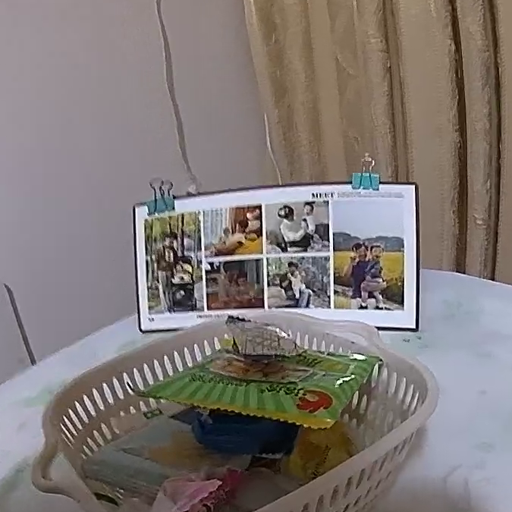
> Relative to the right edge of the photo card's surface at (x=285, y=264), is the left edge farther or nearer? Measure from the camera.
Farther
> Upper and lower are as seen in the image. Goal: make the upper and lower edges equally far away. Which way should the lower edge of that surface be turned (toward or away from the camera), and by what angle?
Turn it away from the camera by 2°
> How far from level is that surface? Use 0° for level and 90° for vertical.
73°
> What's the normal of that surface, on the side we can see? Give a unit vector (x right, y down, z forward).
x=-0.30, y=-0.05, z=-0.95
